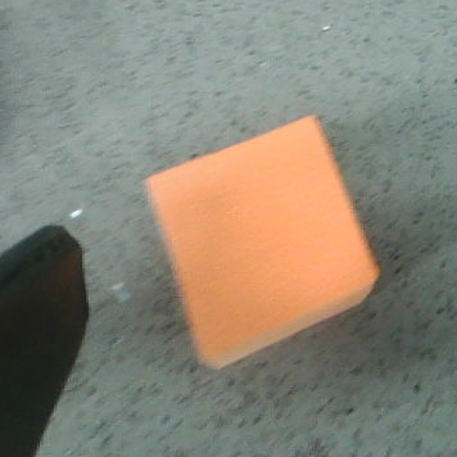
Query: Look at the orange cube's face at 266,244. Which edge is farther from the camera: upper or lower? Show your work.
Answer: Normal (right, down, forward): [-0.05, -0.23, -0.97]
Result: upper
